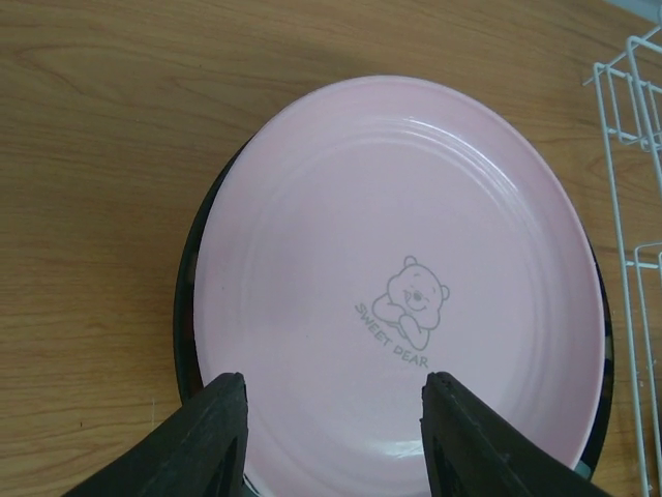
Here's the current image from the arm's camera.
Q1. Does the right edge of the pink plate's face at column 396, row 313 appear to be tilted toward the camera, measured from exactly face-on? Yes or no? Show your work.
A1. Normal (right, down, forward): [0.39, -0.19, -0.90]
Result: No.

